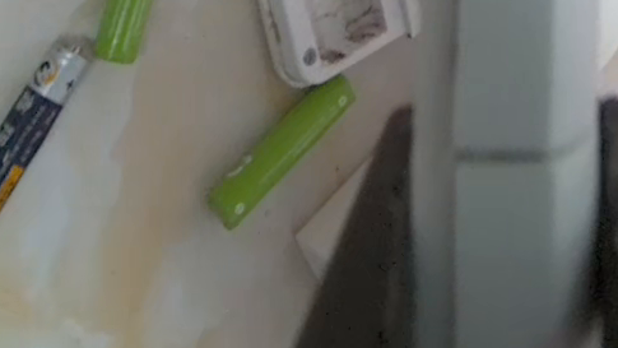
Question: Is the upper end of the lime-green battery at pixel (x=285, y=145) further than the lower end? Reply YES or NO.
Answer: YES

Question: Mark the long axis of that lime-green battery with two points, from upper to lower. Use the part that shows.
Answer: (x=348, y=80) and (x=216, y=215)

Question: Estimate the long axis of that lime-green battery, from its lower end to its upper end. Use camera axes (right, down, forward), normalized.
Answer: x=0.73, y=-0.65, z=0.20

